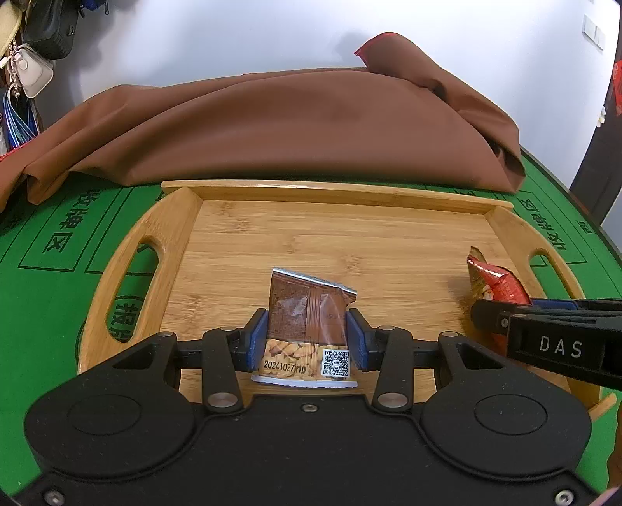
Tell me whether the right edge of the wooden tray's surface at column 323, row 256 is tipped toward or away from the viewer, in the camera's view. Away from the viewer
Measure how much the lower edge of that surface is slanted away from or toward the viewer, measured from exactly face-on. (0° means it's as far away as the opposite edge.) Toward the viewer by 43°
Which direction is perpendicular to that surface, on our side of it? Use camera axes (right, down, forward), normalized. [0.07, -0.69, -0.72]
